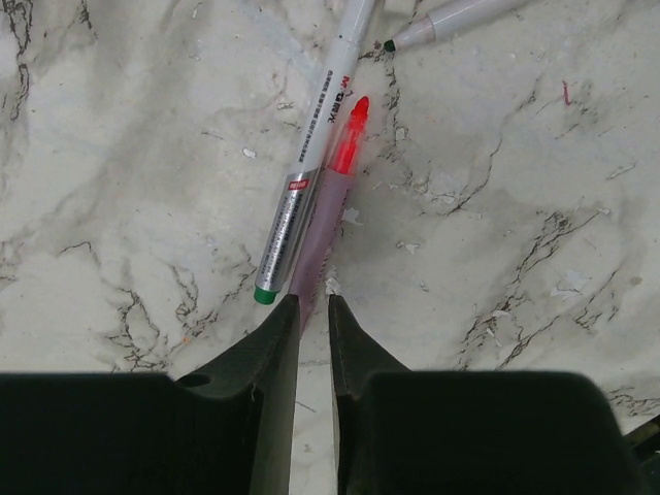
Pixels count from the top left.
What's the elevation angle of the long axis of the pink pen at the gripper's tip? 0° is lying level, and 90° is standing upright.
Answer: 1 degree
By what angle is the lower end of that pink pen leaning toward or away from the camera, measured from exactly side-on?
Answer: away from the camera by 20 degrees
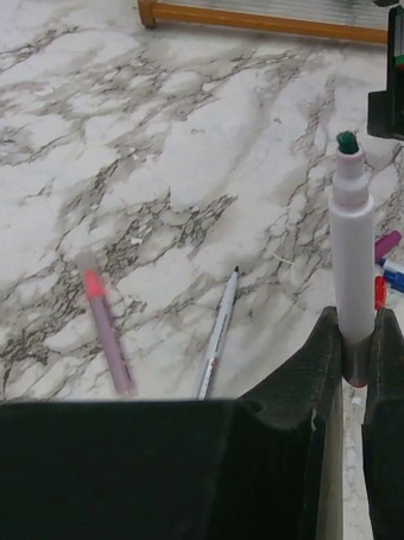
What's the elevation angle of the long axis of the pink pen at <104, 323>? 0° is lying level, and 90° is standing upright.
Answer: 1 degree
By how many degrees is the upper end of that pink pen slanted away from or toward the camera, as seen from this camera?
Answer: away from the camera by 25 degrees
